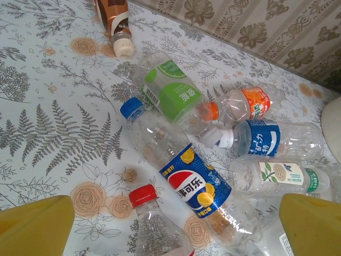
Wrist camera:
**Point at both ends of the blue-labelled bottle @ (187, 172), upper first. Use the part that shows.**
(125, 102) and (260, 255)

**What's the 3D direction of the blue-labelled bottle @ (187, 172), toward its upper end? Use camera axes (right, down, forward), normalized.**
x=-0.66, y=-0.74, z=0.13

